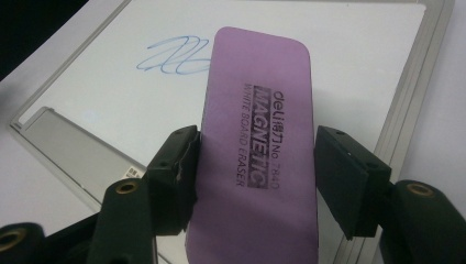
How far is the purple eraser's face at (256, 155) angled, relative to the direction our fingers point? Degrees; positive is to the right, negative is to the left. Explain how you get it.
Normal (right, down, forward): x=0.07, y=-0.34, z=-0.94
Fingers: x=-0.01, y=-0.31, z=0.95
Result: 5

